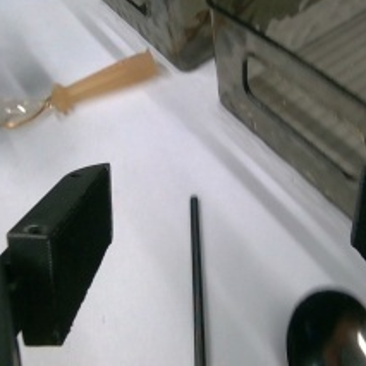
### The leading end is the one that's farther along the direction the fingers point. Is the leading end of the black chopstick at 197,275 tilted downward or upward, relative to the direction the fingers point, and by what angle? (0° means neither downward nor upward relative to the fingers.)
Upward by 36°.

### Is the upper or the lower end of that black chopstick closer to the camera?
The lower end.

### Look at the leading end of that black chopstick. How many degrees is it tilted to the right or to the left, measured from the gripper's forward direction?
To the left by 2°.

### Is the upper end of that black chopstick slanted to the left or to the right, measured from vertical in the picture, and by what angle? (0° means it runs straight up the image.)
To the left by 2°.

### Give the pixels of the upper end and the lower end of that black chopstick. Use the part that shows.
195,196 and 200,365

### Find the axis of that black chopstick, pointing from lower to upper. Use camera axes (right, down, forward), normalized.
x=-0.01, y=-0.84, z=0.53

